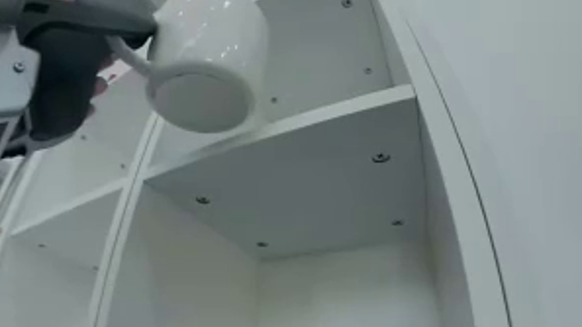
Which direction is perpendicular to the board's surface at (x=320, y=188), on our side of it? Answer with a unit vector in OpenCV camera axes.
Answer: (-0.03, 0.78, -0.62)
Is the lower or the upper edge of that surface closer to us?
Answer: the upper edge
